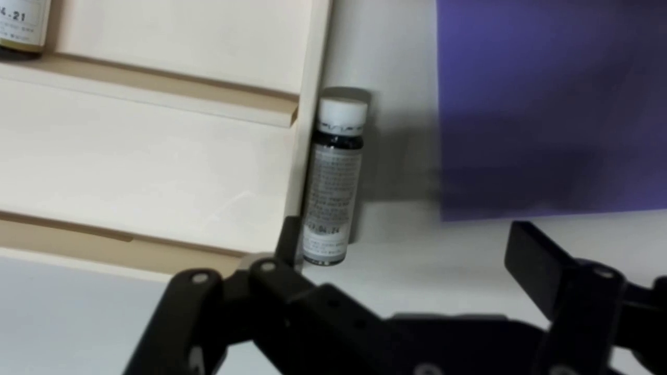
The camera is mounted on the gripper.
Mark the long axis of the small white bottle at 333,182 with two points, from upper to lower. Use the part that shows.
344,98 and 322,265
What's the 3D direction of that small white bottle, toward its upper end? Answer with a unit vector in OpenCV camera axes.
x=0.13, y=-0.95, z=-0.30
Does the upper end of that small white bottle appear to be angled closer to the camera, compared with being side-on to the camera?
Yes.
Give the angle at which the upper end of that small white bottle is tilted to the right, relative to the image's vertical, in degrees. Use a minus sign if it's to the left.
8
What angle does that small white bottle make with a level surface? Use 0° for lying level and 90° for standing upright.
2°.
